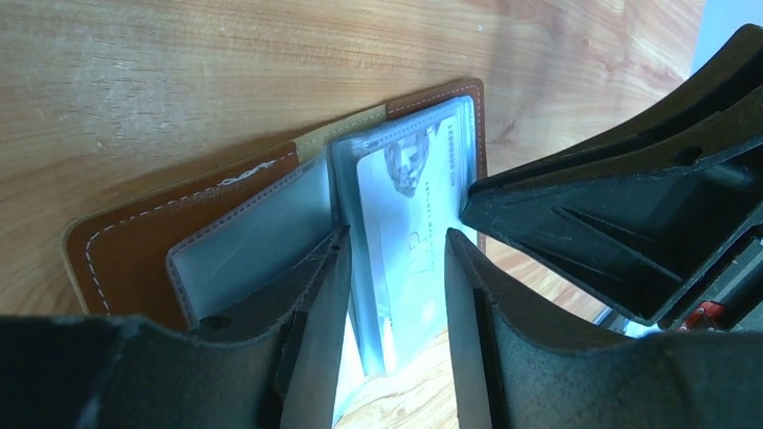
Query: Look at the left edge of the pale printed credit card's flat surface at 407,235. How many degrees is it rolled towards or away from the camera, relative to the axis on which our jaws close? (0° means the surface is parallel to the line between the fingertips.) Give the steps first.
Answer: Normal (right, down, forward): x=0.73, y=0.21, z=-0.65
Line between the fingertips: x=1.00, y=0.01, z=-0.03
Result: towards the camera by 48 degrees
